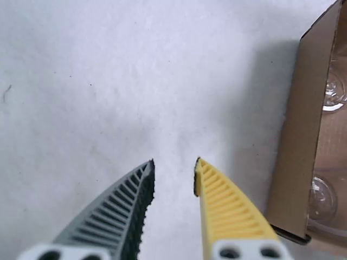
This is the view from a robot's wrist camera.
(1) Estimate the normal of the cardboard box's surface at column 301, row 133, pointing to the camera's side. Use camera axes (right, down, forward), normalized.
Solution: [-0.97, -0.26, 0.03]
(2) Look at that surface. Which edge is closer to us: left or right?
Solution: Right
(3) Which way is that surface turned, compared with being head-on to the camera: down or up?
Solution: Up
